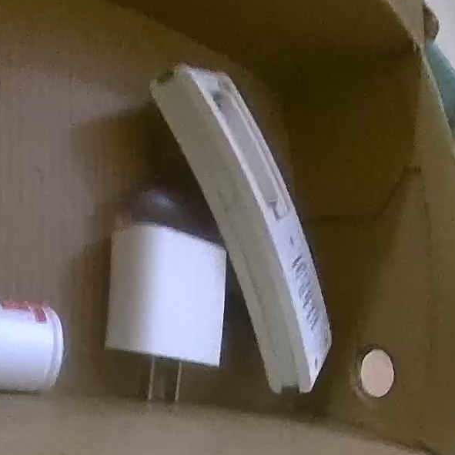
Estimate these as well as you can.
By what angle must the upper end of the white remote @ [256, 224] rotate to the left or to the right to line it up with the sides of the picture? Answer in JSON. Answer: {"turn": "right", "degrees": 17}
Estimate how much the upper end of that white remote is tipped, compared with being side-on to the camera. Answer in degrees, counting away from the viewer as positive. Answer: 3
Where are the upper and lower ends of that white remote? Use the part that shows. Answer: [188, 62] and [291, 394]
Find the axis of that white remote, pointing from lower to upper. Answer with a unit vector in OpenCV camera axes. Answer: x=-0.26, y=-0.96, z=0.05
